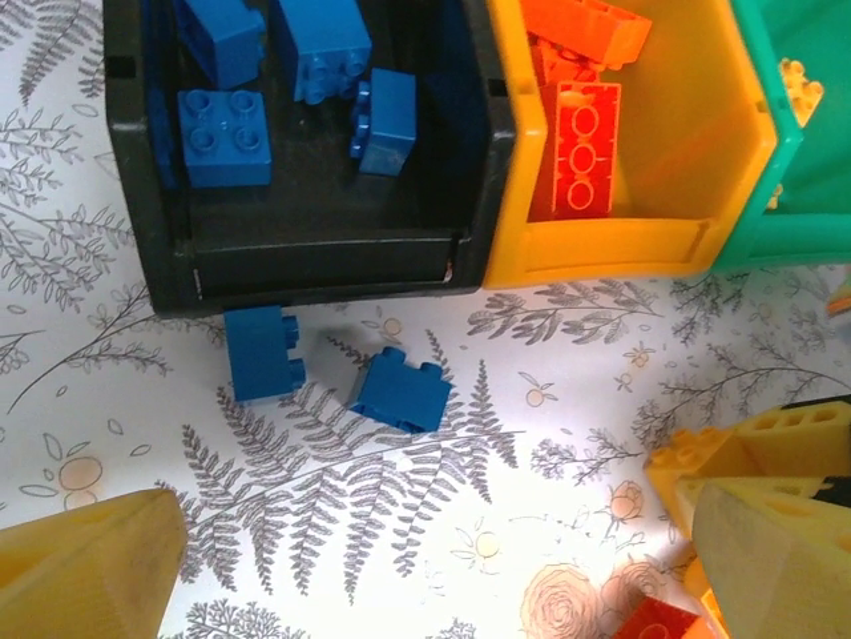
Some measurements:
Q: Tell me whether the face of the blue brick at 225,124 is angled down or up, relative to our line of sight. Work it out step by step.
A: Normal (right, down, forward): x=0.33, y=-0.17, z=-0.93
Result: Up.
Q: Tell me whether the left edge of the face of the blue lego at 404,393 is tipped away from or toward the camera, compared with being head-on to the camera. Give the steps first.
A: Normal (right, down, forward): x=0.30, y=-0.24, z=-0.92
Result: Toward the camera.
